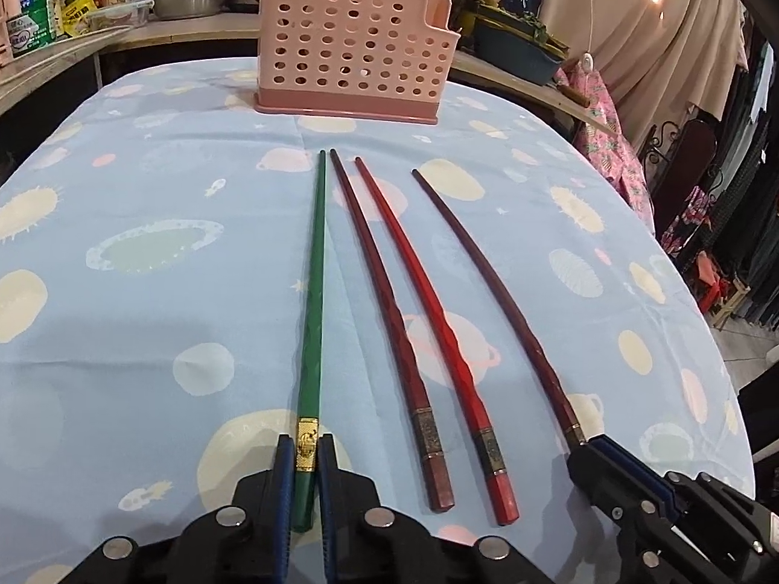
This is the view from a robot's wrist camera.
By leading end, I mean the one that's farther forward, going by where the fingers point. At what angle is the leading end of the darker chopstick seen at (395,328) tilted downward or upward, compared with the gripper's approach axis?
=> up by 42°
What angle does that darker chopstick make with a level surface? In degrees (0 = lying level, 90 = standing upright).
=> 0°
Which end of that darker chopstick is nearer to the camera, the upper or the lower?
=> lower
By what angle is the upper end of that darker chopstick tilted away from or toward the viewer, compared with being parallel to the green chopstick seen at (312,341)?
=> toward by 4°
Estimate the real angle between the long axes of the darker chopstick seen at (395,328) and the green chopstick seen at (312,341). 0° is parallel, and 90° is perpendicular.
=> 10°
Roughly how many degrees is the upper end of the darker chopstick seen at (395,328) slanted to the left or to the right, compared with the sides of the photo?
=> left by 17°
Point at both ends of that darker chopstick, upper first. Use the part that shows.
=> (331,149) and (444,511)
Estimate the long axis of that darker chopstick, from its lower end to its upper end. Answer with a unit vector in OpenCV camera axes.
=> [-0.25, -0.75, 0.61]
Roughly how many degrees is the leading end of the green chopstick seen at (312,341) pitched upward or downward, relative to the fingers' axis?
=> up by 42°
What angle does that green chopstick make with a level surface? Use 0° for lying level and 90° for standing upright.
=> 0°
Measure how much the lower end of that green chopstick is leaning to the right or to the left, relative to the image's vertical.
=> left by 3°
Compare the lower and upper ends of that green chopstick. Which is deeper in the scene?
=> upper
